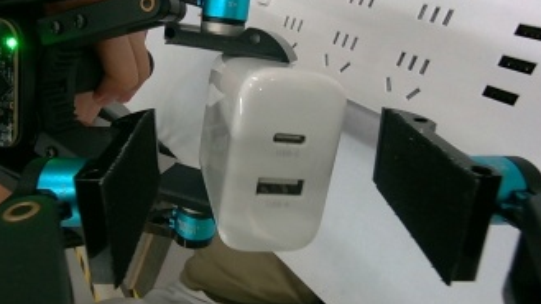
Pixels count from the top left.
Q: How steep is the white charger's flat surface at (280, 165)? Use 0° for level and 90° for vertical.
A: 55°.
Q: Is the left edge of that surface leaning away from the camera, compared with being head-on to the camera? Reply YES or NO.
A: NO
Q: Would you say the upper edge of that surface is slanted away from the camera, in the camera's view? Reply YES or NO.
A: NO
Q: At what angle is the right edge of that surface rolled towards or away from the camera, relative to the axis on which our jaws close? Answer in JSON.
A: {"direction": "away", "degrees": 5}
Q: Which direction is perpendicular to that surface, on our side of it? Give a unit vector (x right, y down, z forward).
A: (0.20, 0.37, -0.91)
